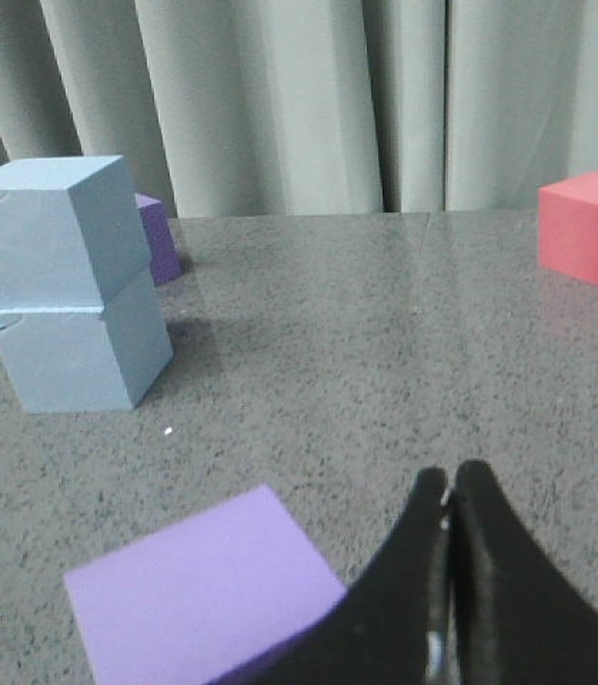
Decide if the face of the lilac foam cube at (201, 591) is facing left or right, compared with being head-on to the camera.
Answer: Left.
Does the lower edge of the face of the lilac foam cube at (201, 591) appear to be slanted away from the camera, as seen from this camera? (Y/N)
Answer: N
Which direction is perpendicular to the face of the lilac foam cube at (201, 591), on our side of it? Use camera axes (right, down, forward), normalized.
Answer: [-0.14, -0.88, -0.46]
